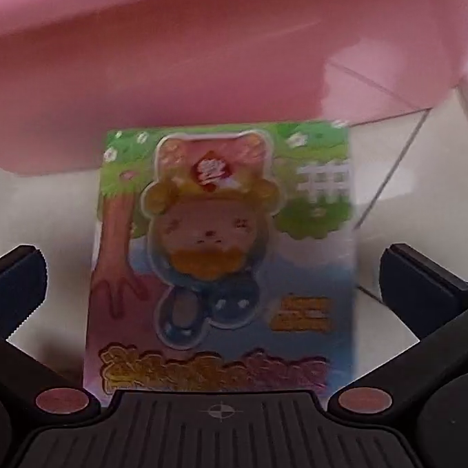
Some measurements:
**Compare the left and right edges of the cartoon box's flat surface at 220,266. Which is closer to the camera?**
Right.

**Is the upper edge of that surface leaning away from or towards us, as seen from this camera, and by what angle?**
Away by 9 degrees.

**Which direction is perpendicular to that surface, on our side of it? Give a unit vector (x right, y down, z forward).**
[-0.17, -0.21, -0.96]

